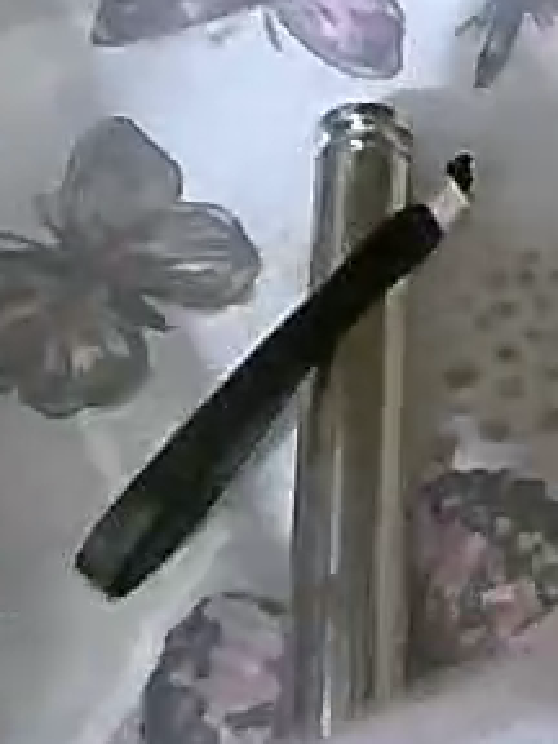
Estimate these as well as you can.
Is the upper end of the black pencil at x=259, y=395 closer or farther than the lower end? Farther.
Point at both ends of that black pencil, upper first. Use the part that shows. x=426, y=200 and x=87, y=583
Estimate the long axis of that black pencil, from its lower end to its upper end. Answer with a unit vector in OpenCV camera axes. [0.63, -0.75, 0.19]
